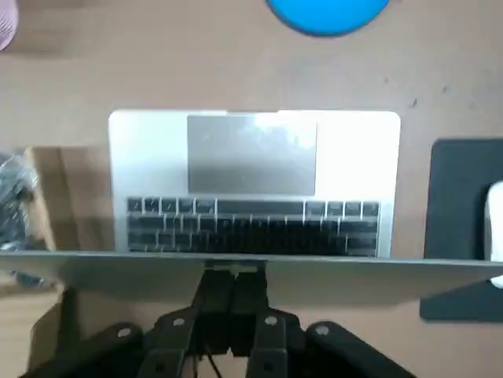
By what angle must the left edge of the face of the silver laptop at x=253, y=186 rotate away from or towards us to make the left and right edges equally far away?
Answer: Turn it 3° towards us.
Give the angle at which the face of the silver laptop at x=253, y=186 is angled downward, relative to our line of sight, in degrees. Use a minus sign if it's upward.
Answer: 7
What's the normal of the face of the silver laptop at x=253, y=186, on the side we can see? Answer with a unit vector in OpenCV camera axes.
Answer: (-0.05, 0.13, -0.99)
